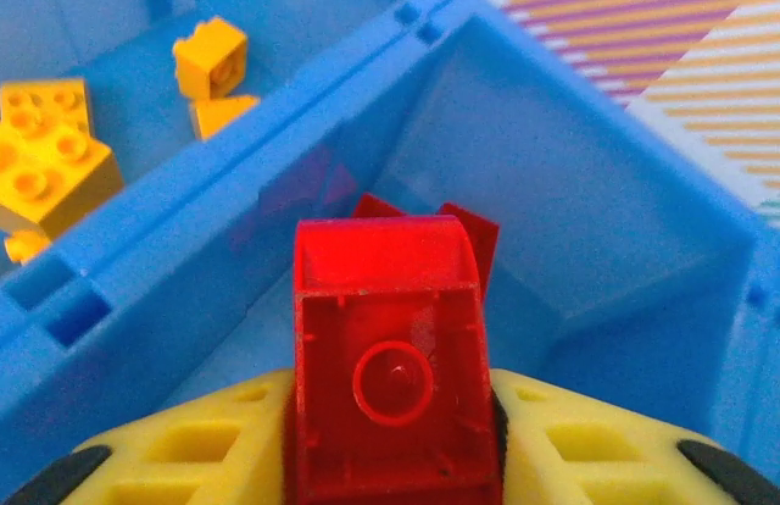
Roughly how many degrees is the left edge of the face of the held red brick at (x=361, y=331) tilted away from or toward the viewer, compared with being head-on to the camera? Toward by 4 degrees
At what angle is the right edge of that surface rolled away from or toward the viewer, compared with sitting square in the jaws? Away by 8 degrees
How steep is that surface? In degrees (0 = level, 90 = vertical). 18 degrees
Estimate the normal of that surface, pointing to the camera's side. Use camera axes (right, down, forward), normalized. x=0.13, y=-0.17, z=-0.98
